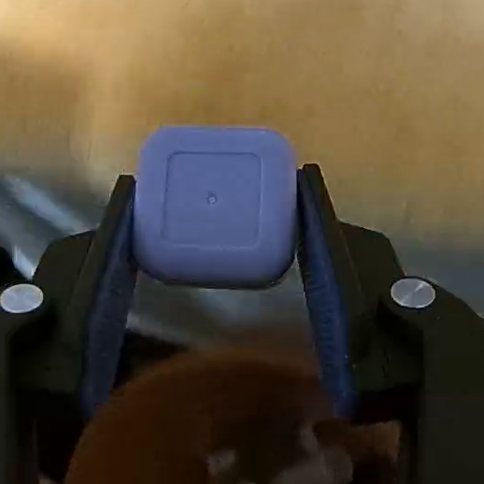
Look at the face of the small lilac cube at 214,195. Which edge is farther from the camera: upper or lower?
upper
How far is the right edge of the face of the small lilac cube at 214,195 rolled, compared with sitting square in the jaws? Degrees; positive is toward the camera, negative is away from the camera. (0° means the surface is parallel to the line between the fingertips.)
4
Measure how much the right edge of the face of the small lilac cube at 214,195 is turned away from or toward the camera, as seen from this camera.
4° toward
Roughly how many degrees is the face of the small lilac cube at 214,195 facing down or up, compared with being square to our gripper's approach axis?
42° up
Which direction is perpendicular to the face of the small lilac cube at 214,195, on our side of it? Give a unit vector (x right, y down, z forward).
x=-0.03, y=-0.13, z=-0.99
